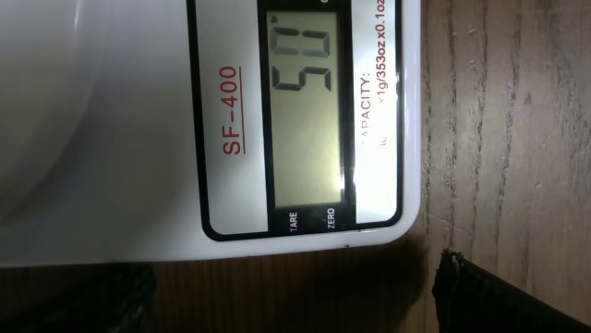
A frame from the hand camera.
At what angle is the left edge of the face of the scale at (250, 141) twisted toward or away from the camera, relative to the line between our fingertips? 6 deg toward
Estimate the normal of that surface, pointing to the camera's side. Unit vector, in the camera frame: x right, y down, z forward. x=0.10, y=0.08, z=-0.99
